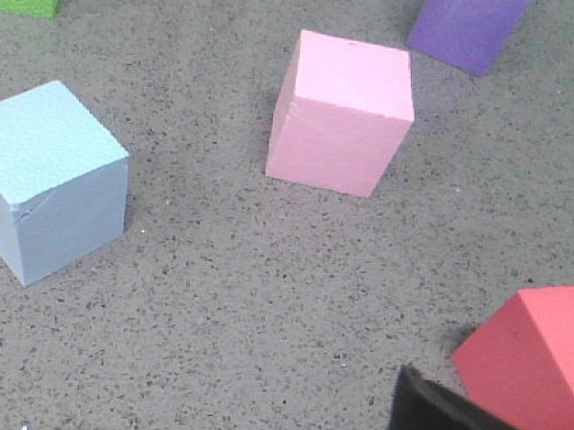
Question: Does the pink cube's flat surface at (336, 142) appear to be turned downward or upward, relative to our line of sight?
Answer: Down.

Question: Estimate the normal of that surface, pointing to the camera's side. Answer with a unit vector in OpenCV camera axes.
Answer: x=-0.08, y=0.73, z=-0.68

